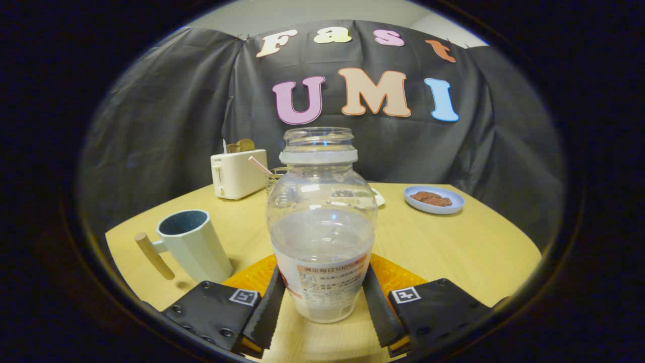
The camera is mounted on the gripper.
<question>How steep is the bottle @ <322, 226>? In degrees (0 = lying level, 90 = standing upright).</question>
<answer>73°.</answer>
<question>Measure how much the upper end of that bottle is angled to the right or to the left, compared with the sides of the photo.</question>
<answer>2° to the left.</answer>
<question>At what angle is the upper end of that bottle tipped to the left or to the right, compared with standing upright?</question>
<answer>2° to the right.</answer>
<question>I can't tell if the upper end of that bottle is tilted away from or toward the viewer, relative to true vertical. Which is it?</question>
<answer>Away from the viewer.</answer>
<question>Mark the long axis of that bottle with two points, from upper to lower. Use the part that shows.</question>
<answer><320, 127> and <326, 322></answer>
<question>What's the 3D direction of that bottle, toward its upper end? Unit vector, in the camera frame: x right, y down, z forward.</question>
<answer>(-0.02, -1.00, 0.00)</answer>
